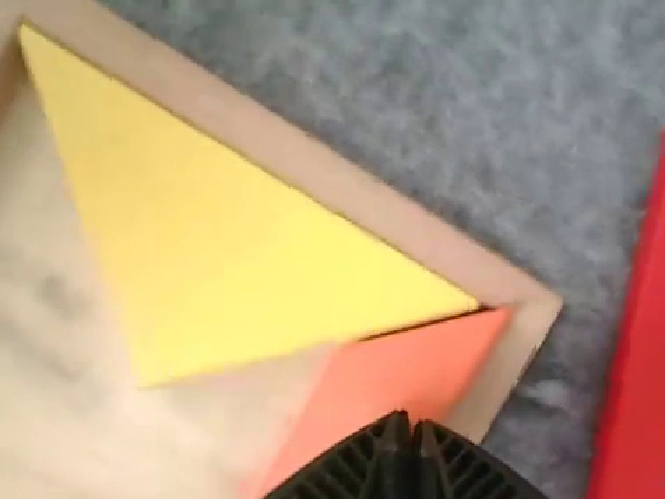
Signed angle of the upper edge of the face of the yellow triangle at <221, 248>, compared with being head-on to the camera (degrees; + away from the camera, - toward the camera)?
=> -1
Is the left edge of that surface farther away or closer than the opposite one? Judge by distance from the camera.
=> Farther away.
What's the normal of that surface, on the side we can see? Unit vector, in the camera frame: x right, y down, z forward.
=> x=-0.10, y=0.01, z=-1.00
